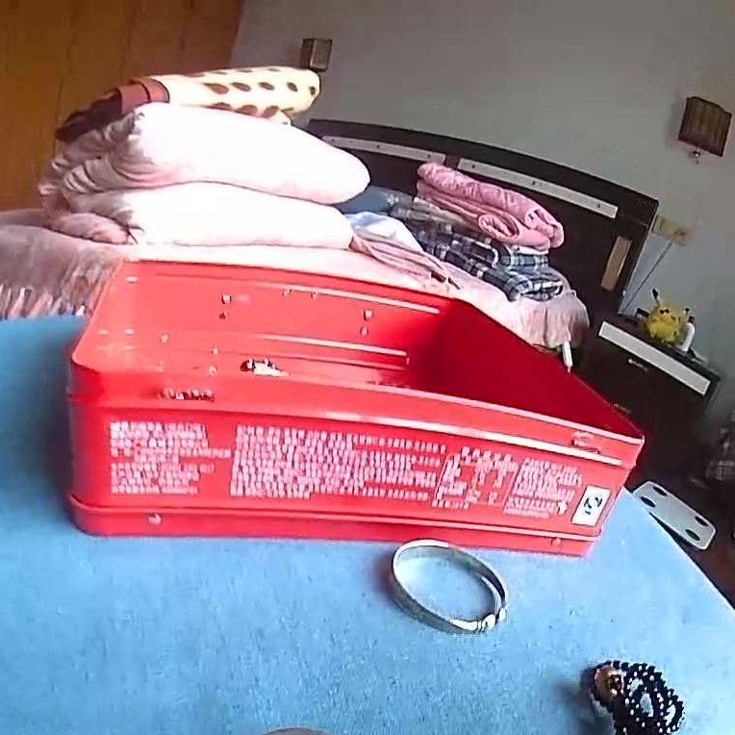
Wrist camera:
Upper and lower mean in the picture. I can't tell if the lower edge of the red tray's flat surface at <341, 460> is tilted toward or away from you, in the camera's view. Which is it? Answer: Away from me
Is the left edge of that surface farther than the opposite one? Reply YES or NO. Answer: NO
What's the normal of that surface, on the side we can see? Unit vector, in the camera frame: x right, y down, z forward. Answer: [0.27, 0.34, -0.90]
